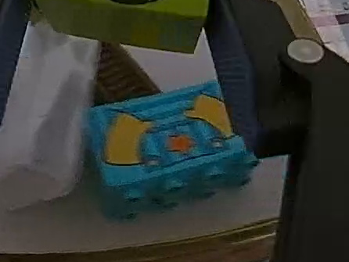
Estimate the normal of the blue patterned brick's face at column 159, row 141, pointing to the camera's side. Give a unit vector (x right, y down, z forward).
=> (0.11, -0.53, -0.84)
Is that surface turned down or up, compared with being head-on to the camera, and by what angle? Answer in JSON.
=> {"direction": "up", "degrees": 31}
